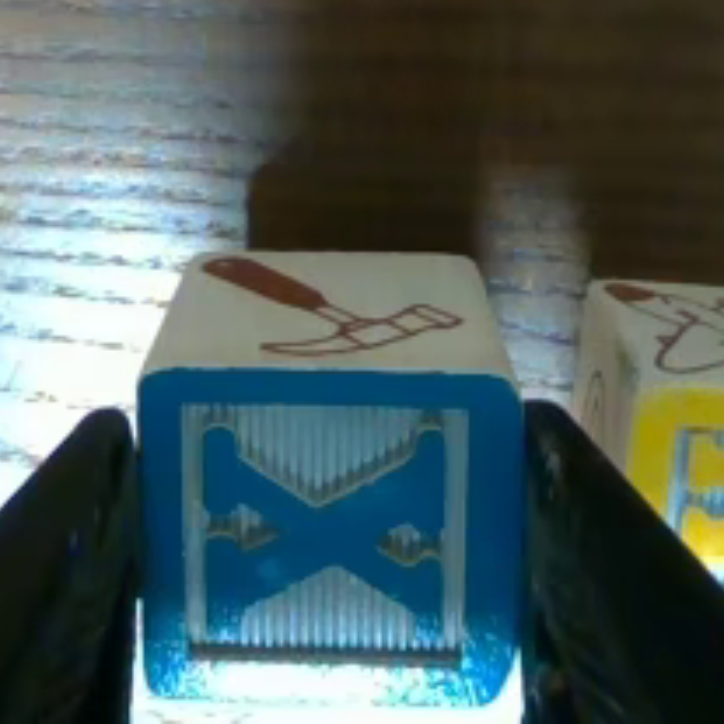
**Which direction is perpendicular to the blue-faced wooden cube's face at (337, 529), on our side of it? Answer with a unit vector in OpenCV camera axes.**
[0.04, 0.19, -0.98]

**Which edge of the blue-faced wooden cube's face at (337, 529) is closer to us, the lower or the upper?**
Upper

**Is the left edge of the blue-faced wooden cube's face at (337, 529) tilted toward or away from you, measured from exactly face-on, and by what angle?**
Toward by 1 degree

